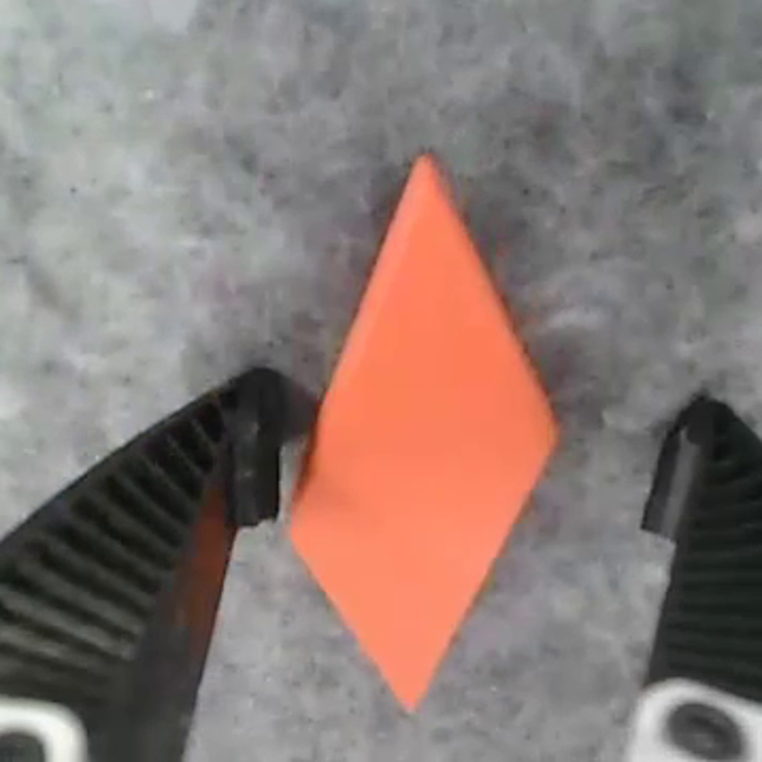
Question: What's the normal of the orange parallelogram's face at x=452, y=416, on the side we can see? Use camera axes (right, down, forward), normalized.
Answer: (0.05, 0.41, -0.91)

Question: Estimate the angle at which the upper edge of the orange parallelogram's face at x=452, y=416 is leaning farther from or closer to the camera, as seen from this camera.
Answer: 26° closer

